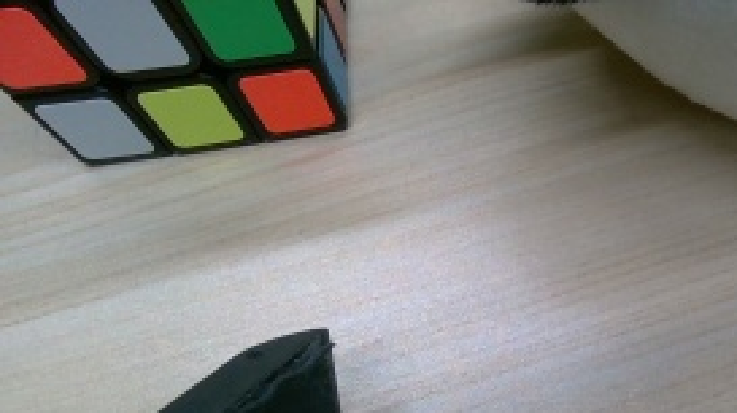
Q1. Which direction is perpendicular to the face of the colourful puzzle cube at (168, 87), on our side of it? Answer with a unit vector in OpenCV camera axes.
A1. (0.00, 0.78, -0.62)

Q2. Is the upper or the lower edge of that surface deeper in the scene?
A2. lower

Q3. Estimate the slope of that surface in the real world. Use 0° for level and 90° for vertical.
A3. 89 degrees

